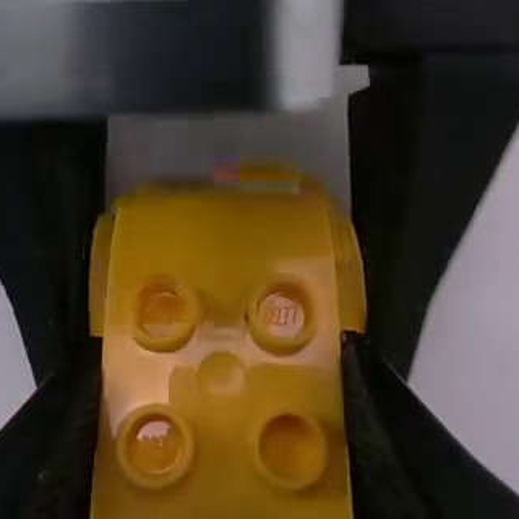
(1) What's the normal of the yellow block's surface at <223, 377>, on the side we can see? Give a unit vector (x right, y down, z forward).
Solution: [0.08, -0.22, -0.97]
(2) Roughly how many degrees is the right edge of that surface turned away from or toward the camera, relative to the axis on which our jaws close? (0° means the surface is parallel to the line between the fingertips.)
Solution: 2 degrees away
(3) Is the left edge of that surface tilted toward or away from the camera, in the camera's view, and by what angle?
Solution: 2 degrees toward
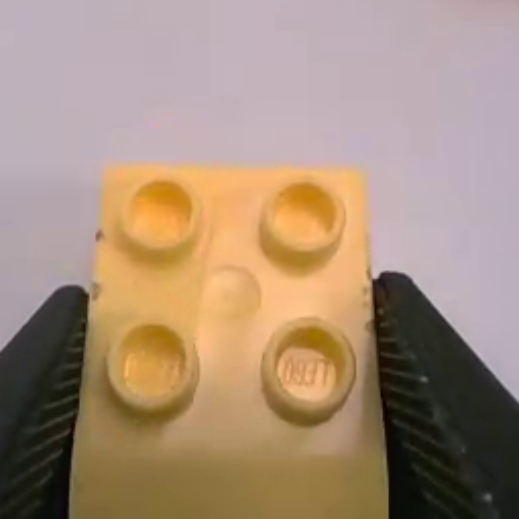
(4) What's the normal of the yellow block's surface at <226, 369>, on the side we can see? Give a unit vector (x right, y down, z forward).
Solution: [0.01, -0.32, -0.95]
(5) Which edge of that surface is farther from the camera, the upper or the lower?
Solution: upper
